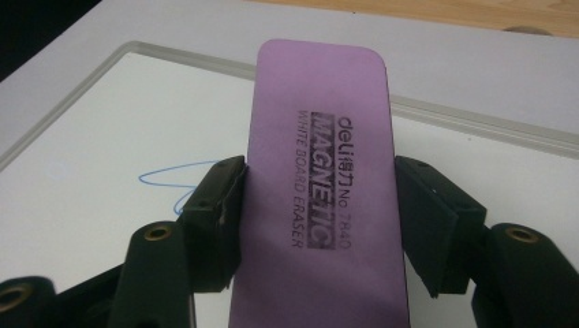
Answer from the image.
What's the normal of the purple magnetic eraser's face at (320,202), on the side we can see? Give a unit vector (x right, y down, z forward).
x=0.02, y=-0.36, z=-0.93

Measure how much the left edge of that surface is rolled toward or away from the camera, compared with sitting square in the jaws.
0 degrees

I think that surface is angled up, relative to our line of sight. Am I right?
Yes

